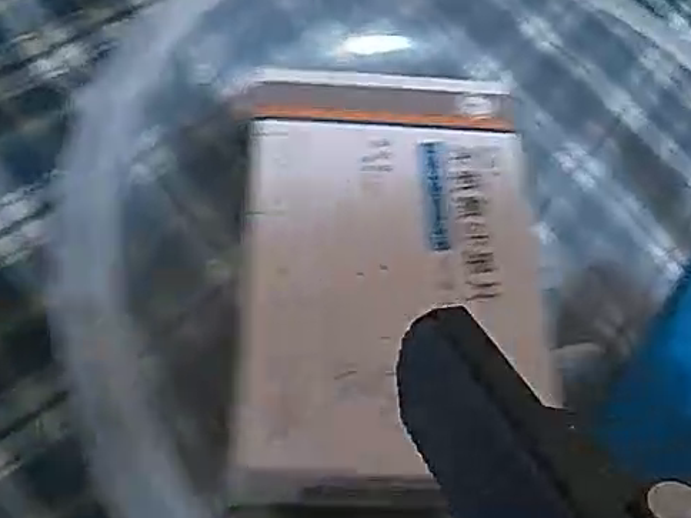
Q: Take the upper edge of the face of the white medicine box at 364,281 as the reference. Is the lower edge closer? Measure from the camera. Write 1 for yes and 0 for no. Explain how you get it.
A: Normal (right, down, forward): x=0.25, y=-0.47, z=-0.84
Result: 1
